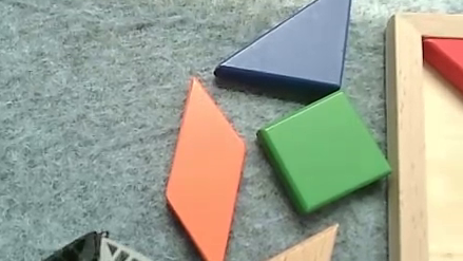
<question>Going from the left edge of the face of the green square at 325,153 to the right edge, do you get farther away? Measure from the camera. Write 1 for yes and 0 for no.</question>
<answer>1</answer>
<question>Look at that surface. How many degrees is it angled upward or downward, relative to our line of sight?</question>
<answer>up by 14 deg</answer>
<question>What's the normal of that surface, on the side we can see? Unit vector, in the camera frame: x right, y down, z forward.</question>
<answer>x=0.13, y=-0.29, z=-0.95</answer>
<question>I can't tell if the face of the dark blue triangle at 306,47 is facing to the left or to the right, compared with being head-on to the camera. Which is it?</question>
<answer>right</answer>
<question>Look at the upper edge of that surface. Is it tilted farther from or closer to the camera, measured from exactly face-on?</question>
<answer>farther</answer>
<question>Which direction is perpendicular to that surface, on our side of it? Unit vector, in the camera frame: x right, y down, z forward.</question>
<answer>x=0.14, y=-0.28, z=-0.95</answer>
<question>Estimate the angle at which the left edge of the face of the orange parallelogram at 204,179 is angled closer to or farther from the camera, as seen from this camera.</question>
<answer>closer by 4 deg</answer>
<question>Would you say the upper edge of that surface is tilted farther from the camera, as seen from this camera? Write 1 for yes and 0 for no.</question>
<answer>1</answer>
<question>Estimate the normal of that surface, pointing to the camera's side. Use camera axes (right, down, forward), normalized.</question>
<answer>x=0.12, y=-0.28, z=-0.95</answer>
